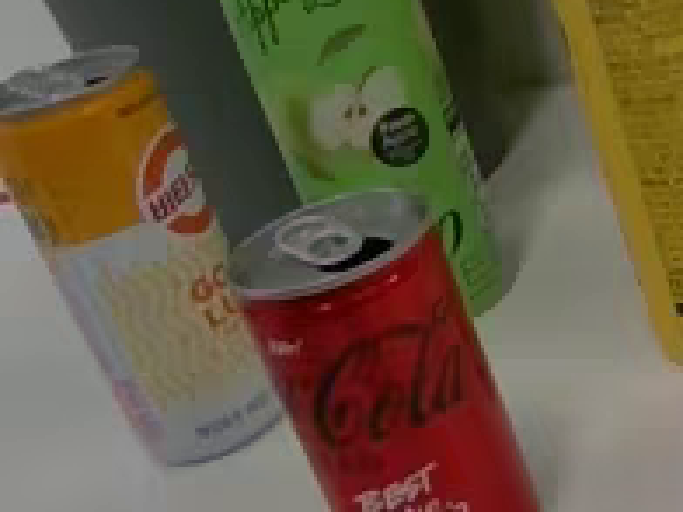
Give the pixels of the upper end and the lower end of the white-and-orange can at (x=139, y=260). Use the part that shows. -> (x=74, y=55) and (x=204, y=460)
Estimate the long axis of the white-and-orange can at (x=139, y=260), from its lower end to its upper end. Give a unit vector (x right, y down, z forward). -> [-0.23, -0.91, -0.34]
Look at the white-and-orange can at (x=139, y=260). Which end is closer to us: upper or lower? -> upper
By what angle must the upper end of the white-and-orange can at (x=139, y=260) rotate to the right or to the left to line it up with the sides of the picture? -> turn it right by 18 deg
